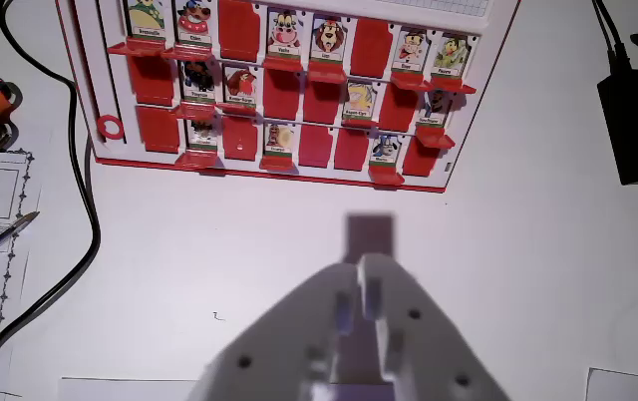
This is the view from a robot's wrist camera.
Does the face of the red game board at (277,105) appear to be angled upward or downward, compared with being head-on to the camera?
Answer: Down.
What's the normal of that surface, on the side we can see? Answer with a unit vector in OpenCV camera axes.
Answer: [0.07, 0.54, -0.84]
